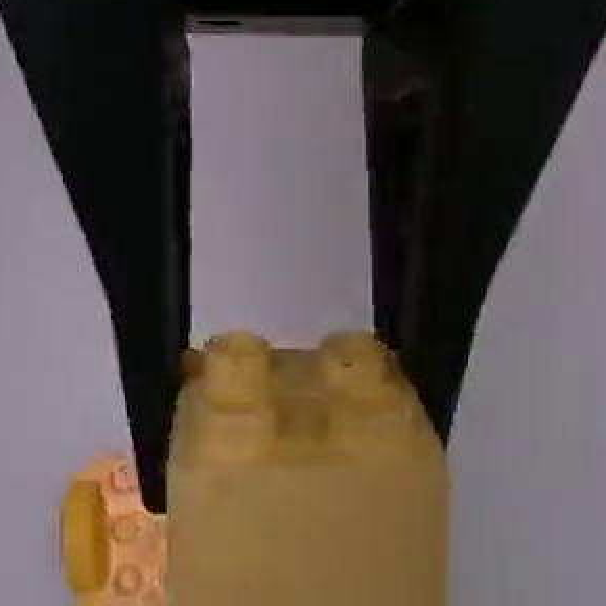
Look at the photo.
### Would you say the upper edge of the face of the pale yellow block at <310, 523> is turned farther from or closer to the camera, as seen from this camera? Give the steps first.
Normal (right, down, forward): (0.06, 0.37, -0.93)
Result: closer to the camera

